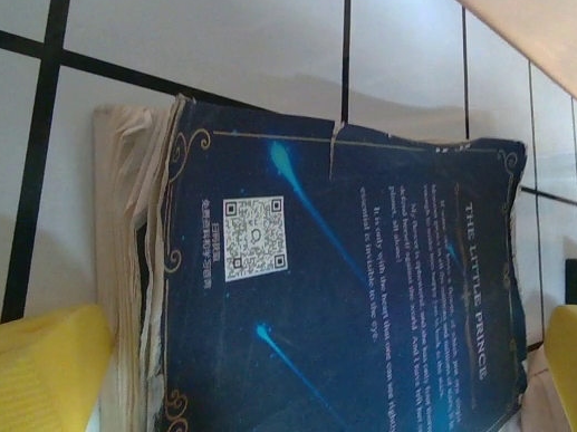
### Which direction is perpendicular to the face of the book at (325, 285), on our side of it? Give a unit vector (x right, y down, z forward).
(0.65, -0.01, -0.76)

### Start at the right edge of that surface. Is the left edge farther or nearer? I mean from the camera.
Nearer

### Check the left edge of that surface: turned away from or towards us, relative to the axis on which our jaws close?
Towards us

